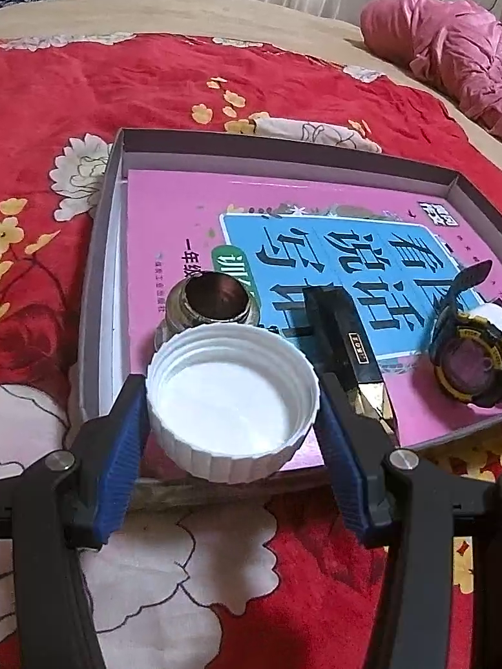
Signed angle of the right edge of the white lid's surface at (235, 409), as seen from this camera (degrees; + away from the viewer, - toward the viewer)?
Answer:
7
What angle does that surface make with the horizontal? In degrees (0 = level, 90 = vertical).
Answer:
6 degrees
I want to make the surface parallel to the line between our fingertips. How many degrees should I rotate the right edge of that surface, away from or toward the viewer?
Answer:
turn it 5 degrees toward the viewer
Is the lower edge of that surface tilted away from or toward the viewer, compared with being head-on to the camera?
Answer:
toward
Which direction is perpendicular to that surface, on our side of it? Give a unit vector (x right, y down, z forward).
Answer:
x=0.14, y=-0.63, z=-0.77
